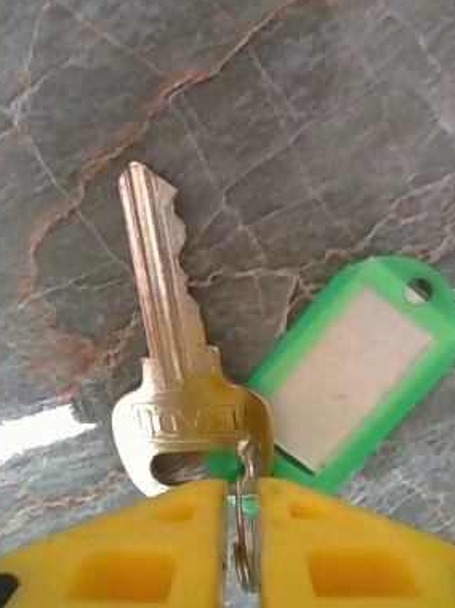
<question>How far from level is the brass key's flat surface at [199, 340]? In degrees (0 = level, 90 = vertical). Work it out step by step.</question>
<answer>Normal (right, down, forward): (-0.02, 0.29, -0.96)
Up: (0.01, 0.37, -0.93)
Result: 5 deg</answer>
